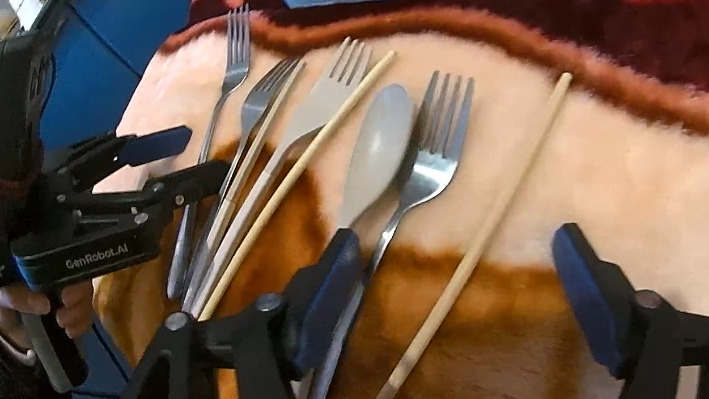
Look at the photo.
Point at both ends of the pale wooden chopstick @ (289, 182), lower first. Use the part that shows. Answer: (200, 321) and (394, 51)
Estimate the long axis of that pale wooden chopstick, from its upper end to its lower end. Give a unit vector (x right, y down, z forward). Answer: (-0.59, 0.81, -0.01)
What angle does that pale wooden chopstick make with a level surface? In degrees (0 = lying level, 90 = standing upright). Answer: 1°.
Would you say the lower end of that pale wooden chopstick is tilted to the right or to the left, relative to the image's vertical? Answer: To the left.
